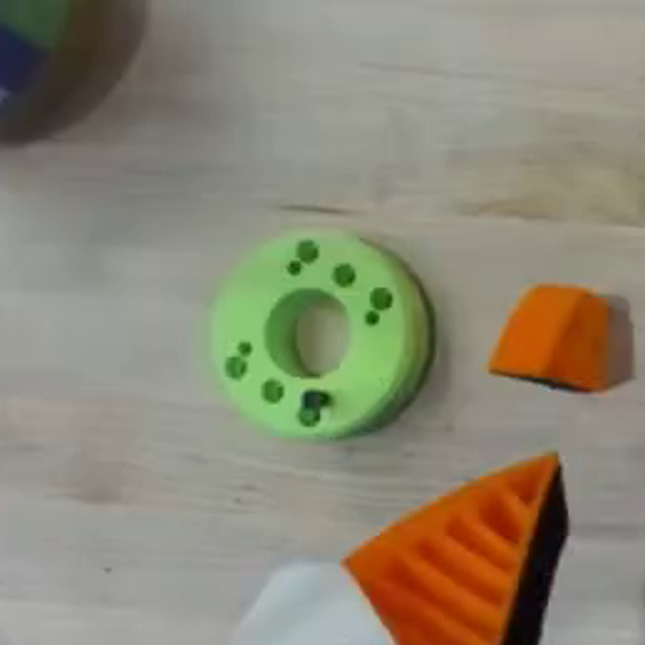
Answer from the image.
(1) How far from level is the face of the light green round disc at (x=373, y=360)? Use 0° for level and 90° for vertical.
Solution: 0 deg.
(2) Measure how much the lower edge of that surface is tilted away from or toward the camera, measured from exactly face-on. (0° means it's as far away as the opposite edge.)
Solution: 6 deg toward.
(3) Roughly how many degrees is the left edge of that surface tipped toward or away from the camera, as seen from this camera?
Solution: 26 deg away.
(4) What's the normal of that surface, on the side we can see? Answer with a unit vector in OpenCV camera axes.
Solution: x=-0.48, y=-0.13, z=-0.87
